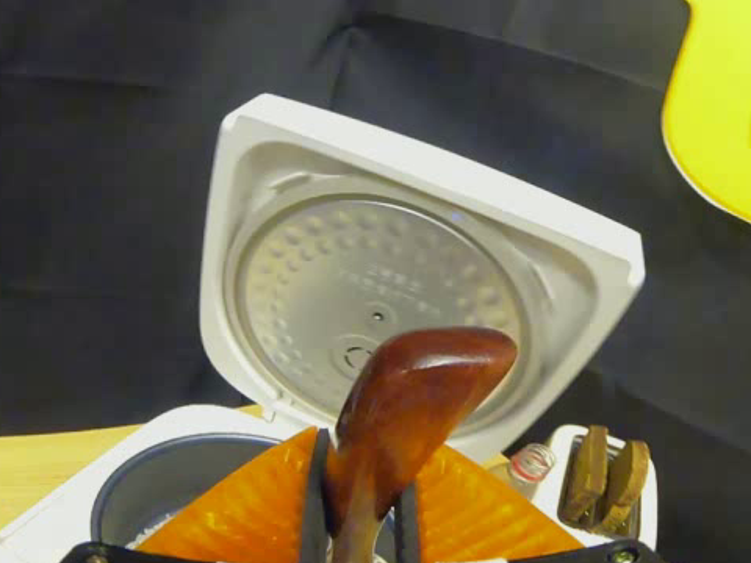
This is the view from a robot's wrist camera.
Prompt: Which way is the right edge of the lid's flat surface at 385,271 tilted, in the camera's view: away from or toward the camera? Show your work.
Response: Normal (right, down, forward): (-0.31, 0.41, -0.86)
Result: toward

